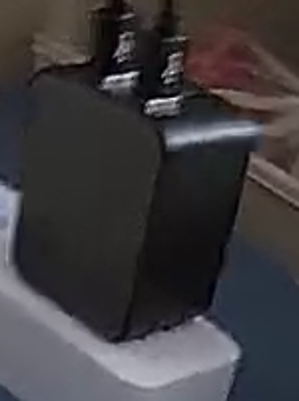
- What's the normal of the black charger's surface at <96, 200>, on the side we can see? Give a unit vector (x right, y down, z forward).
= x=-0.58, y=0.20, z=-0.79
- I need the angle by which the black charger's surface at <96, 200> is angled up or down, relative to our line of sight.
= 15 deg down
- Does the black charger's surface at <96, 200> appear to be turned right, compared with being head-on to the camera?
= No
